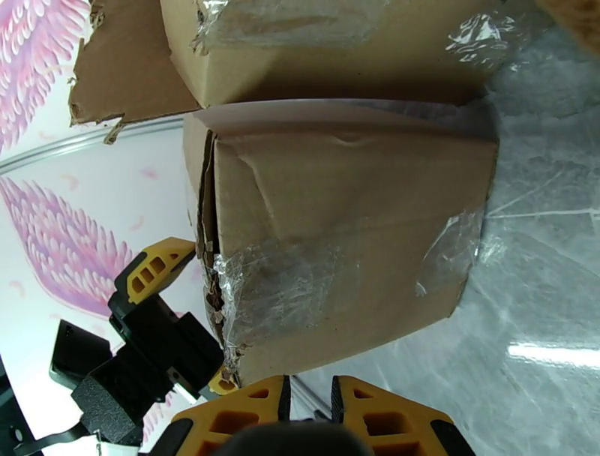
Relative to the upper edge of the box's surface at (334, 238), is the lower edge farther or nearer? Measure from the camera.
farther
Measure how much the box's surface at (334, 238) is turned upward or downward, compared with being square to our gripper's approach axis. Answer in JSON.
{"direction": "down", "degrees": 1}
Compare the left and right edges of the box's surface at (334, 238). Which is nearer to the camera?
the left edge
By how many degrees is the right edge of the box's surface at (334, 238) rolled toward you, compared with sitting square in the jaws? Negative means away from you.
-25
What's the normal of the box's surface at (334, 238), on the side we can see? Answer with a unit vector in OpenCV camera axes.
x=0.40, y=0.42, z=-0.81
